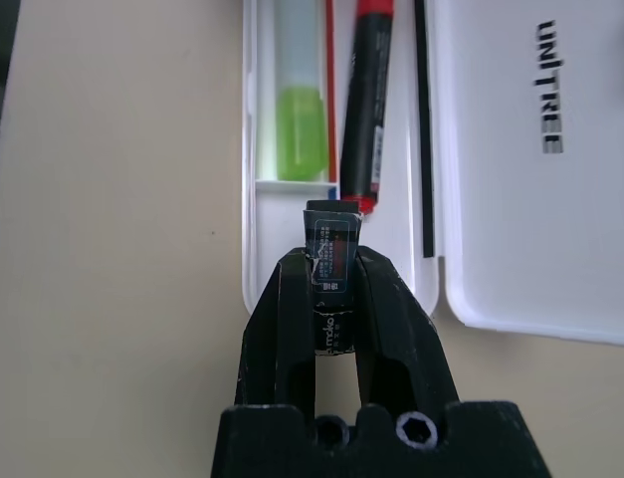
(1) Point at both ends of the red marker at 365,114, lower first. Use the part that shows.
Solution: 357,213 and 375,0
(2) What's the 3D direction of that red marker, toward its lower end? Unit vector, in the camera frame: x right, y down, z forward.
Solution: [-0.10, 0.99, -0.12]
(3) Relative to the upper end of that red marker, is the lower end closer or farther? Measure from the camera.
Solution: Closer.
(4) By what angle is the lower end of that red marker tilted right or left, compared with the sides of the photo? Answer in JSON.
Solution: {"direction": "left", "degrees": 5}
